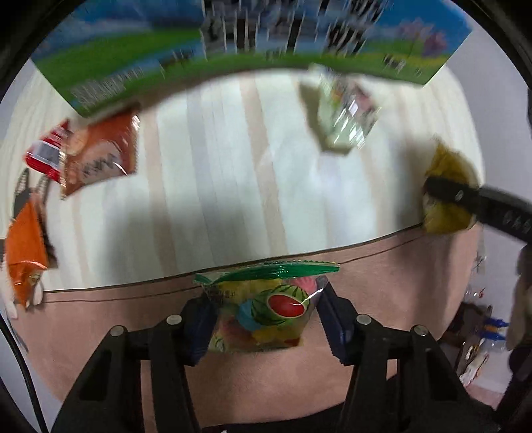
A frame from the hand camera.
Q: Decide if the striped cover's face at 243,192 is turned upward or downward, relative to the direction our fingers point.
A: Upward
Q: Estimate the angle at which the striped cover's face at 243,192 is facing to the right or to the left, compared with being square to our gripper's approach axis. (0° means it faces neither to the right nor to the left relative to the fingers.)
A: 5° to the right
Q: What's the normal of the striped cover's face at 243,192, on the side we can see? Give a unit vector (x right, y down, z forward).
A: [0.08, -0.02, -1.00]
